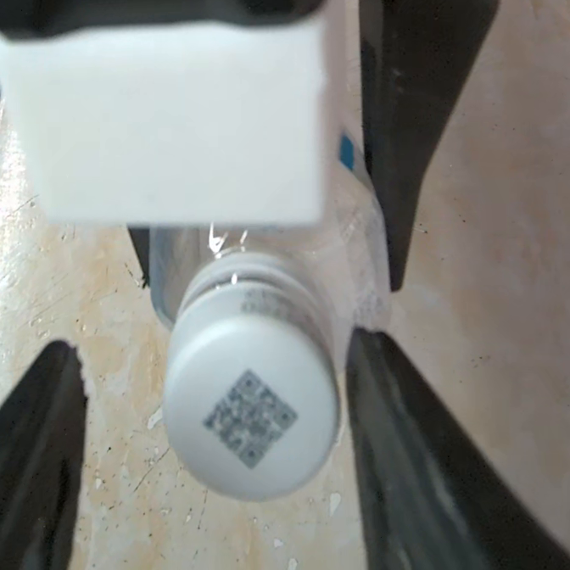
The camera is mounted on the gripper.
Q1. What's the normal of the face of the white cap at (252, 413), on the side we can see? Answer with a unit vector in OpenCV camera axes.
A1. x=-0.01, y=0.47, z=-0.88

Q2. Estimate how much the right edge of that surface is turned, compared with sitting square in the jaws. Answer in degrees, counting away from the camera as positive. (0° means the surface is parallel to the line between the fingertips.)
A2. -6

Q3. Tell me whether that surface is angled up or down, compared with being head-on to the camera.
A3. Down.

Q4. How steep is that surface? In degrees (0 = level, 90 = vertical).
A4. 32 deg.

